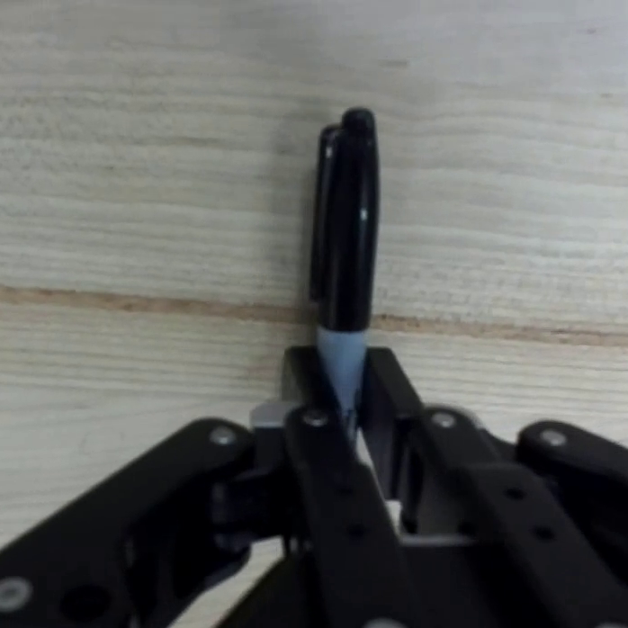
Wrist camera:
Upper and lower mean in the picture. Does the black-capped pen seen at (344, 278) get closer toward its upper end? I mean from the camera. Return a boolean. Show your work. Ends: upper (348, 108); lower (342, 441)
Axis, lower to upper (right, down, forward): (0.00, -0.96, -0.27)
Result: true
